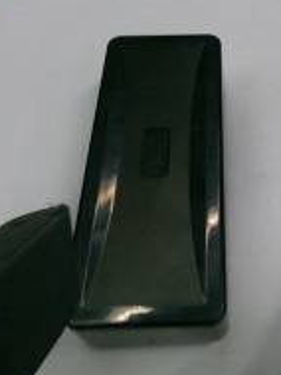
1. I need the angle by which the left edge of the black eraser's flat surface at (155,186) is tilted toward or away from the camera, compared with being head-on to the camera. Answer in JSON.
{"direction": "away", "degrees": 10}
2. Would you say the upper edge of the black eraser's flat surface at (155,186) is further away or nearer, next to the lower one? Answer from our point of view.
further away
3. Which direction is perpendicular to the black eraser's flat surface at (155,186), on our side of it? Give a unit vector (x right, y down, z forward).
(-0.18, -0.48, -0.86)
